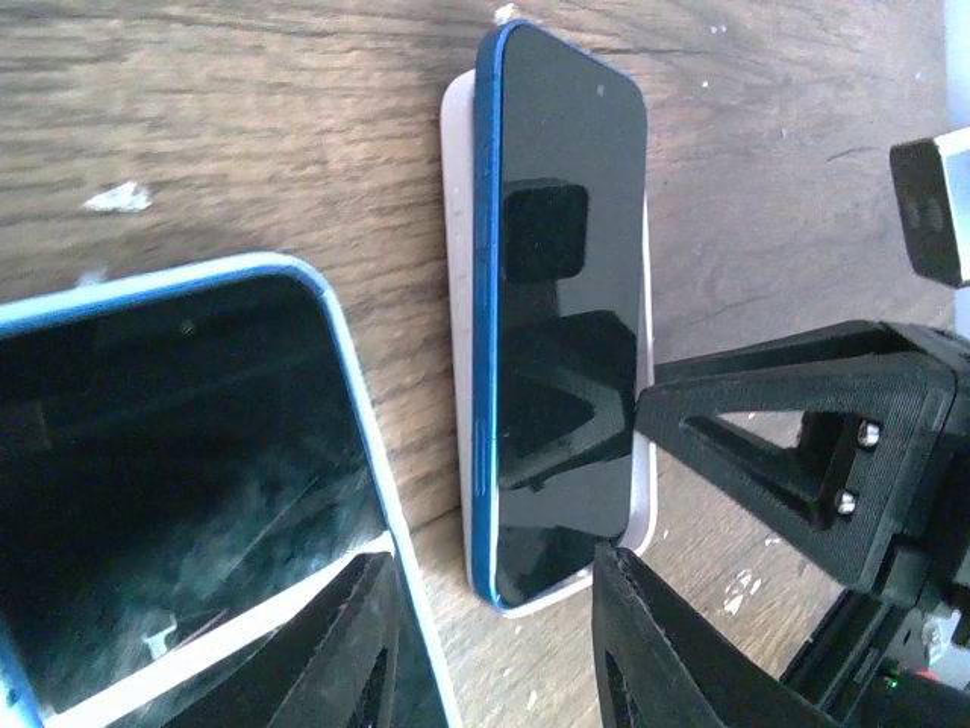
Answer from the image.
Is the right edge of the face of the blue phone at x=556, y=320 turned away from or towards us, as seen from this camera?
Away.

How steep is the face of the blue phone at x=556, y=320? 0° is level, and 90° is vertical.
5°.

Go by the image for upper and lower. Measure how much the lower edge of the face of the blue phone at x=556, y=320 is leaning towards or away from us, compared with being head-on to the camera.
Away by 4°.

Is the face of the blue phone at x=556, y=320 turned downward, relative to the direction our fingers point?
No.

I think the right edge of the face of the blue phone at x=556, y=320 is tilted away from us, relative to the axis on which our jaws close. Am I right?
Yes.

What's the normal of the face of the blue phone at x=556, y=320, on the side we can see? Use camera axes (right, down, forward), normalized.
x=0.67, y=0.10, z=-0.73

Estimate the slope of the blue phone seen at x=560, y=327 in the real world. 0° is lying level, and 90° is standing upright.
4°.

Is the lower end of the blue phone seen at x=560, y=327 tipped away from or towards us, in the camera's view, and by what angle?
Away by 3°.

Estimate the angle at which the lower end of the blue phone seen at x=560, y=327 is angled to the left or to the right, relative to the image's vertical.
Left by 2°.

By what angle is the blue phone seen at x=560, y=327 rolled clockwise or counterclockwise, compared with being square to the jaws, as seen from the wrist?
CW by 2°.

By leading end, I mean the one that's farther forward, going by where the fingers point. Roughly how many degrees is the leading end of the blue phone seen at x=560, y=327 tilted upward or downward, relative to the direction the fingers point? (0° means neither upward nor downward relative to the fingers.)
Up by 72°.

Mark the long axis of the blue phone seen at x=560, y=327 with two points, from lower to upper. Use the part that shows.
x=549, y=614 and x=570, y=19

